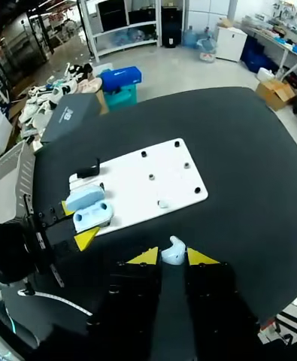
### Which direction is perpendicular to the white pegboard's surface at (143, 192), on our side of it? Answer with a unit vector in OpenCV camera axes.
[-0.13, -0.37, -0.92]

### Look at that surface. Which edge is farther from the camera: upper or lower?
the upper edge

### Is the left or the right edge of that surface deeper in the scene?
the left edge

